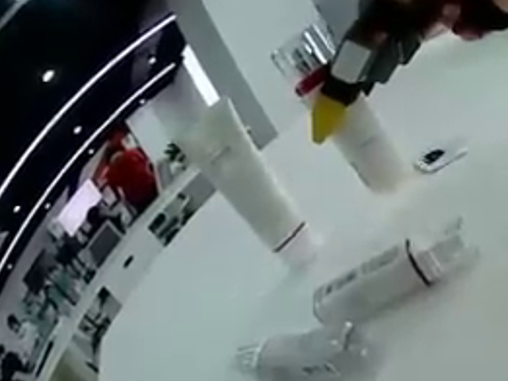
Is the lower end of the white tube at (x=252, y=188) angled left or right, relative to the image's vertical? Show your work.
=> Ends: lower (x=306, y=262); upper (x=203, y=112)
Result: Right
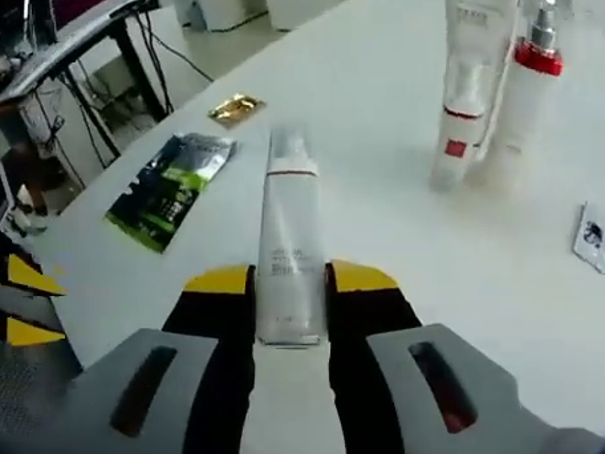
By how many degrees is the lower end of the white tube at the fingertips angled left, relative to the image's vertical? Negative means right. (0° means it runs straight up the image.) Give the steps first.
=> Ends: lower (x=293, y=345); upper (x=288, y=129)
Result: -1
